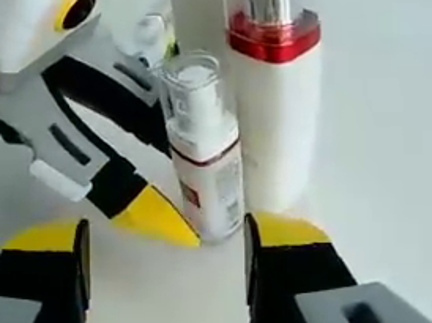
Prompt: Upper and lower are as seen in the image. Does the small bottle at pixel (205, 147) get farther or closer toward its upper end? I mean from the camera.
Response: closer

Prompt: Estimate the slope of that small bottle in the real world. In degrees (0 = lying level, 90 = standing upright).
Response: 83°

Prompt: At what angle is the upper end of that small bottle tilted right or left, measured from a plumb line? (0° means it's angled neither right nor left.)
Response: 2° left

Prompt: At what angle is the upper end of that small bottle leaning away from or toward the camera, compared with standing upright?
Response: 6° away from the camera

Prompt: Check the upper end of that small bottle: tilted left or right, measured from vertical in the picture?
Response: left

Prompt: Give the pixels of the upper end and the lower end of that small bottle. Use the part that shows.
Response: (184, 53) and (224, 240)

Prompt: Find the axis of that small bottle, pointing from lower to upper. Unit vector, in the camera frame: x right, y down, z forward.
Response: (-0.14, -0.75, -0.65)

